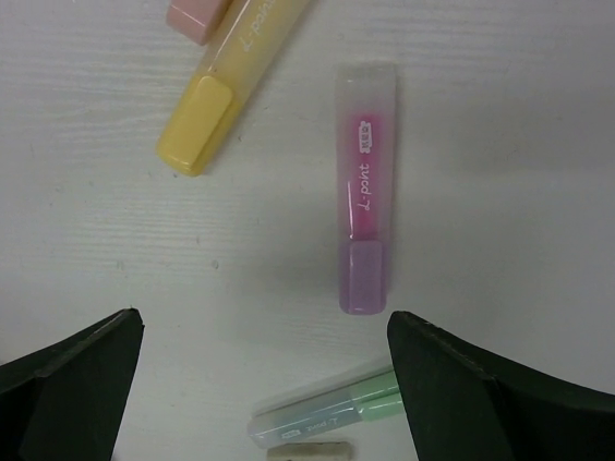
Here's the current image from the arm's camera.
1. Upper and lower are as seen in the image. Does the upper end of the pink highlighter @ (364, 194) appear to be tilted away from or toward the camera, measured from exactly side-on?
Toward the camera.
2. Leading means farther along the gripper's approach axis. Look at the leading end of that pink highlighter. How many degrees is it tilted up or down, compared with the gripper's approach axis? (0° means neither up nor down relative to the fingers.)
Up by 64 degrees.
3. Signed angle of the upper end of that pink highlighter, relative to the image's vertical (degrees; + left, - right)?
-1
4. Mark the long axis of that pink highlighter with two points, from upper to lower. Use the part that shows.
(366, 64) and (362, 314)
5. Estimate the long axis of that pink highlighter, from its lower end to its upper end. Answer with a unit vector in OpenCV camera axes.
(-0.04, -0.94, -0.33)
